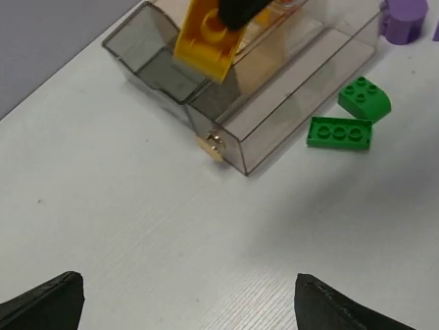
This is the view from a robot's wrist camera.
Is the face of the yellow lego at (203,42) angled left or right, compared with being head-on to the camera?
left
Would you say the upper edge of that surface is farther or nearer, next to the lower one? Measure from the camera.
nearer
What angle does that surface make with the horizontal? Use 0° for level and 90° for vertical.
57 deg
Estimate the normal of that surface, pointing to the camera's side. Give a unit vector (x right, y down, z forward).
x=-0.21, y=0.41, z=-0.89
